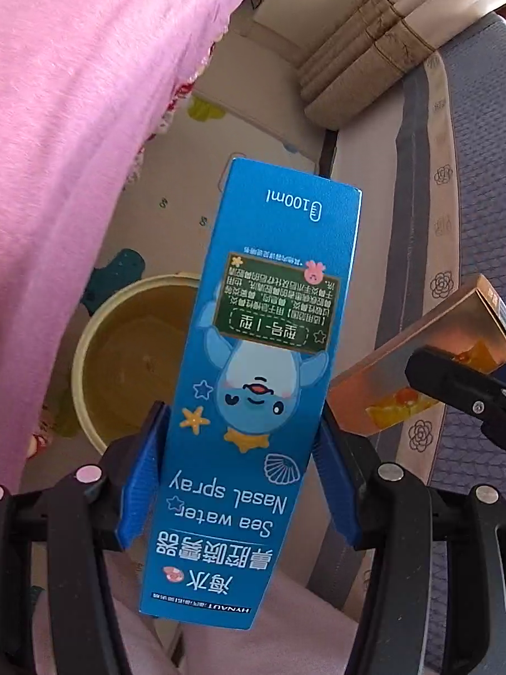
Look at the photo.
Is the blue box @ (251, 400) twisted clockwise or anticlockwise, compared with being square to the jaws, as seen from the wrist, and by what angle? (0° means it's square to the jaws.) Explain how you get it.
Ends: upper (293, 166); lower (201, 627)
Axis, lower to upper (right, down, forward): x=0.19, y=-0.98, z=0.02
Fingers: x=-0.05, y=-0.30, z=0.95
Result: 11 deg clockwise
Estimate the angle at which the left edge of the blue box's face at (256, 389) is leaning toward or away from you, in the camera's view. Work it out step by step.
Normal (right, down, forward): x=0.08, y=-0.01, z=-1.00
Result: 5 deg toward me
